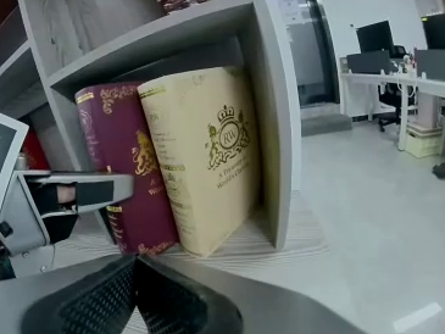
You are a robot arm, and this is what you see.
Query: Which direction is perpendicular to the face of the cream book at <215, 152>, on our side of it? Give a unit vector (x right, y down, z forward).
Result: (0.78, 0.16, -0.61)
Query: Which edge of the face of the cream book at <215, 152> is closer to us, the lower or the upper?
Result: upper
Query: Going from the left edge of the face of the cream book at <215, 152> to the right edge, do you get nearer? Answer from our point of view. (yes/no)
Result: no
